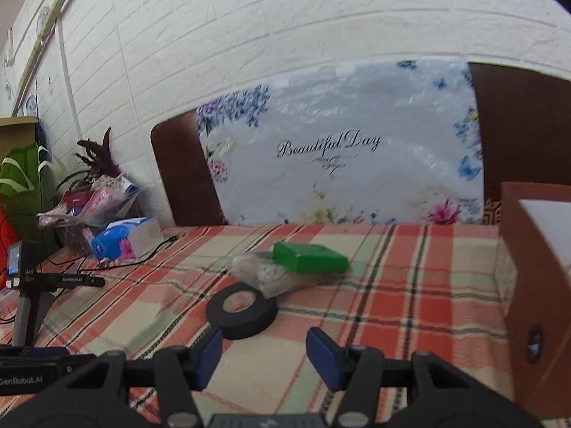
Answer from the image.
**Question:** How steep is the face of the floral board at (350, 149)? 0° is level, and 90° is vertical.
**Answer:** 87 degrees

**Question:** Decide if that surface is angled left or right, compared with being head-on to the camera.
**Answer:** left

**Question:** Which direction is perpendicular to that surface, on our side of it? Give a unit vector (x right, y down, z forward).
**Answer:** x=-0.42, y=0.34, z=-0.84

